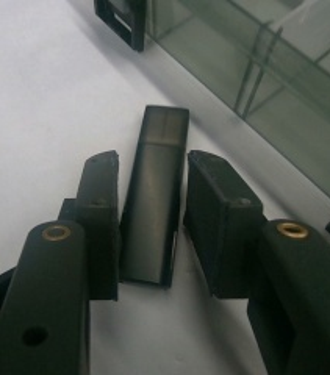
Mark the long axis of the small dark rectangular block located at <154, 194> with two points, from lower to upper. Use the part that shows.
<141, 283> and <167, 106>
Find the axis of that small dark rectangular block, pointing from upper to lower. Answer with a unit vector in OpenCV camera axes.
x=-0.12, y=0.92, z=-0.38
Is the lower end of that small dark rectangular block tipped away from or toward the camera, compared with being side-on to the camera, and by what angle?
22 degrees toward the camera
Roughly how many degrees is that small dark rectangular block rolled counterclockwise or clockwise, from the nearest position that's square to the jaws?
12 degrees clockwise
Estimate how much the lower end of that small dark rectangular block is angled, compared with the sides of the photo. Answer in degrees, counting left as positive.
8
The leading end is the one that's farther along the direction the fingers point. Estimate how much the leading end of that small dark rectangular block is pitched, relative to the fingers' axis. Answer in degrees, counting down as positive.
-50
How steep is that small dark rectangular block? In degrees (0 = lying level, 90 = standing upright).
2 degrees
